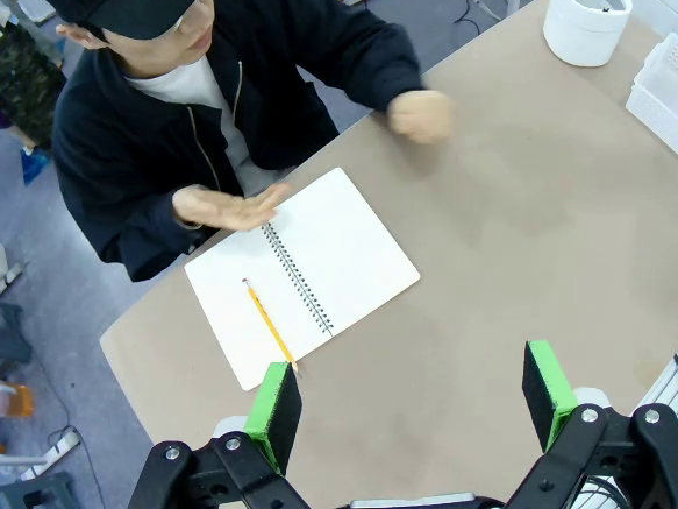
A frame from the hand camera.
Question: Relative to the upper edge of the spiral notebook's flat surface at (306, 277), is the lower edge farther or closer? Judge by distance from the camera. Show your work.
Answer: Normal (right, down, forward): [-0.16, -0.30, -0.94]
Result: closer

